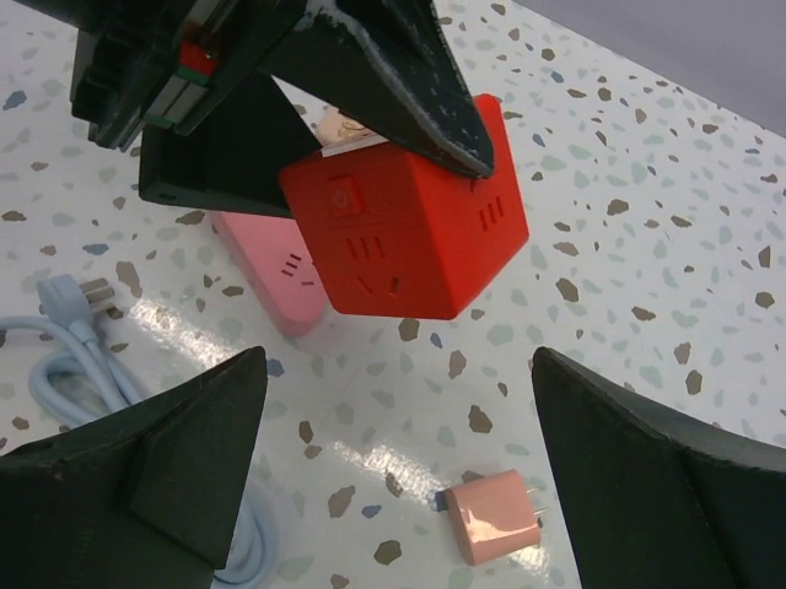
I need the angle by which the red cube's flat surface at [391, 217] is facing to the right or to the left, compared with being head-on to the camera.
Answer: 35° to the left
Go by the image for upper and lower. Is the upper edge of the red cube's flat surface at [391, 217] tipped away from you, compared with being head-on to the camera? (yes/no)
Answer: no
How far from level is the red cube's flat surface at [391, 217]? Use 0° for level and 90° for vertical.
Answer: 70°
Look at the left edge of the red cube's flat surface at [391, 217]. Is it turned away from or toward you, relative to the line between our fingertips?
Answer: away from me
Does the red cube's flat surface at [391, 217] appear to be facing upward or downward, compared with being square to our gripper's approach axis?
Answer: upward
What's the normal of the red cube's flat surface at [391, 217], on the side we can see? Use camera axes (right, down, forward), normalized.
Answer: [-0.53, 0.48, -0.70]
